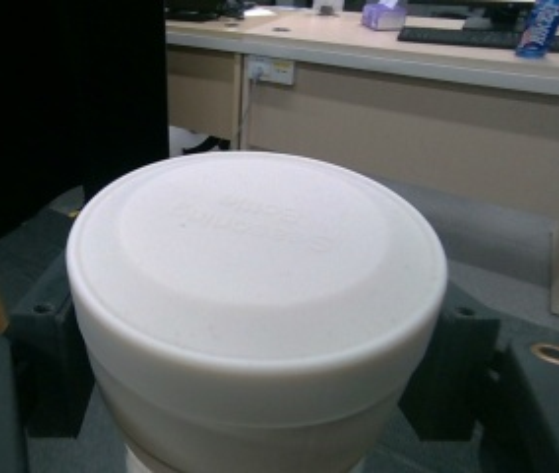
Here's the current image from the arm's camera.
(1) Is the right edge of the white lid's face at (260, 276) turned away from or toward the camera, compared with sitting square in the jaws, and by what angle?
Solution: 1° toward the camera.
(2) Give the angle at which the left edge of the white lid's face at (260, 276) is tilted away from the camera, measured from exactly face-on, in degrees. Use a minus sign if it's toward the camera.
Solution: -8
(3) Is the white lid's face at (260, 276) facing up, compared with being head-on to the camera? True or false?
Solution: True.
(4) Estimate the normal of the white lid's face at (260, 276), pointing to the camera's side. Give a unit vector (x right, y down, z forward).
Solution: [0.12, -0.79, -0.60]
